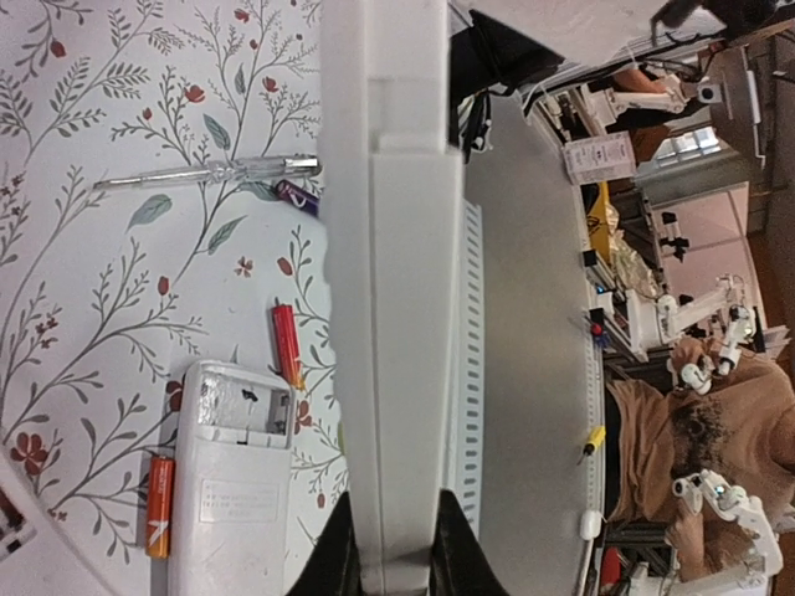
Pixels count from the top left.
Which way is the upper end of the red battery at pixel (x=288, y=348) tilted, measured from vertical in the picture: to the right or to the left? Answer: Left
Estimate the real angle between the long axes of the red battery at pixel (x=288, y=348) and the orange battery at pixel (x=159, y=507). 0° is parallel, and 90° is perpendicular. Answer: 20 degrees
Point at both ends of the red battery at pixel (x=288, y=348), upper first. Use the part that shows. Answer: (x=281, y=305) and (x=295, y=390)
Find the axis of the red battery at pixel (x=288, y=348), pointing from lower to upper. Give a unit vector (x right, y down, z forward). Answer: [-0.18, -0.98, 0.11]
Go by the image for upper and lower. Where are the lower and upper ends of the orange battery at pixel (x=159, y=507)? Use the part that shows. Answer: (x=157, y=557) and (x=164, y=457)
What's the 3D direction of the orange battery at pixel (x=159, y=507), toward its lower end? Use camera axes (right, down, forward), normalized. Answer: [-0.06, 0.93, -0.35]
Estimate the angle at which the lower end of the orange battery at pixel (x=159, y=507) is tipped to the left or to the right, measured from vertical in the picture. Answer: 4 degrees left
